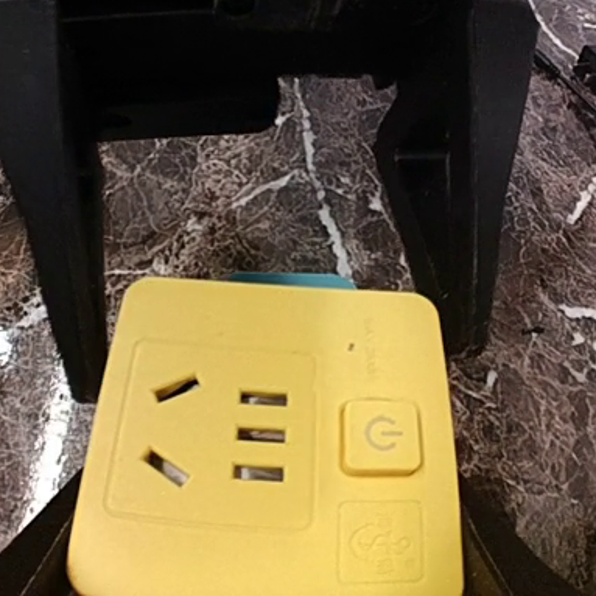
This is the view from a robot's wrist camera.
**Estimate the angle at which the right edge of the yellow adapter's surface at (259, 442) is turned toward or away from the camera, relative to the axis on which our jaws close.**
Away by 4 deg

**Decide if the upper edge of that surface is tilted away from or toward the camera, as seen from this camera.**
Away

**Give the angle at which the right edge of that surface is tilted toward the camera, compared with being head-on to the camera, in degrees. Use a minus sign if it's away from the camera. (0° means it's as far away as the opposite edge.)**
-3

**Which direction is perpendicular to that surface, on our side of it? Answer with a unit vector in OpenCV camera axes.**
[0.12, -0.52, -0.84]

